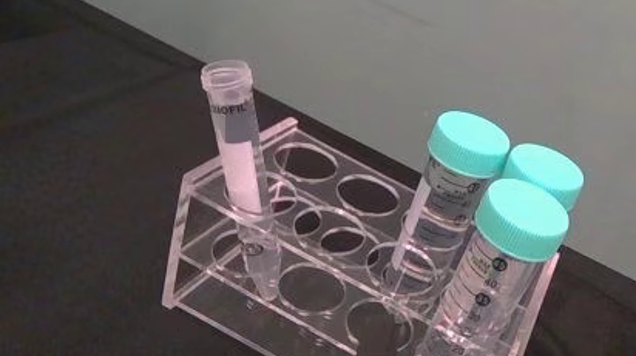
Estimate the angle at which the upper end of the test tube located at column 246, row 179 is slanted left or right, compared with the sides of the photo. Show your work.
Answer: Ends: upper column 224, row 60; lower column 269, row 300
Result: 11° left
